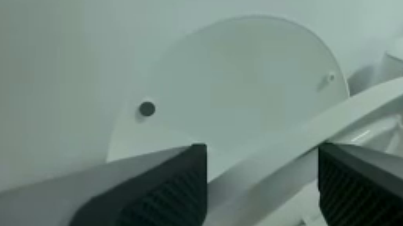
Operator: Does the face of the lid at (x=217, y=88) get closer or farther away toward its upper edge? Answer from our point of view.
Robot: closer
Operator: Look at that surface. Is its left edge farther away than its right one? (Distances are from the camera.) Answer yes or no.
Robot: no
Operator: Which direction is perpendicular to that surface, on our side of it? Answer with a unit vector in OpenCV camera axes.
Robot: (0.33, 0.45, -0.83)
